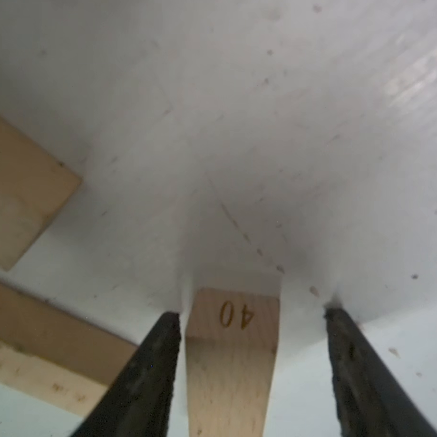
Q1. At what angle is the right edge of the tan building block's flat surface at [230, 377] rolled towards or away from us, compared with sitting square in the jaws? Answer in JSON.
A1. {"direction": "towards", "degrees": 6}

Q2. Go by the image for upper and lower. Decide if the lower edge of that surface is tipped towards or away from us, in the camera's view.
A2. Away

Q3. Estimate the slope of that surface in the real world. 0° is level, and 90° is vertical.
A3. 3°

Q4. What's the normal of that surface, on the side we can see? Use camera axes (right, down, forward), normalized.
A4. x=-0.20, y=0.61, z=-0.77

